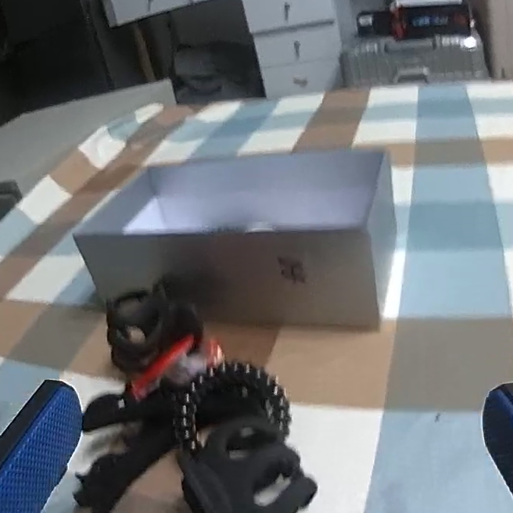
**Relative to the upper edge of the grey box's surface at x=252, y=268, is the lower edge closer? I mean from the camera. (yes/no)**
no

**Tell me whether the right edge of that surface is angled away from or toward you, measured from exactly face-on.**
toward

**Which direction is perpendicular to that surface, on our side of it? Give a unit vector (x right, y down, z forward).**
(-0.32, 0.57, -0.76)

